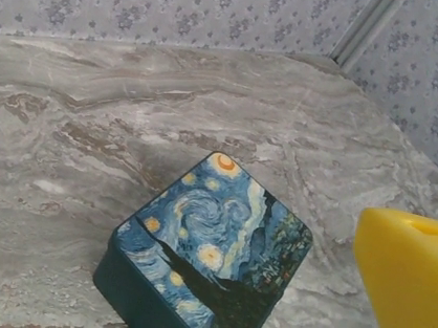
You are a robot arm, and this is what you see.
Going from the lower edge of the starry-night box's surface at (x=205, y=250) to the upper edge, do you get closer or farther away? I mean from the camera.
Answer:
Farther away.
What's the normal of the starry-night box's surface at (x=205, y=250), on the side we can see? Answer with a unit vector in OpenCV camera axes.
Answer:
[0.45, -0.62, -0.64]
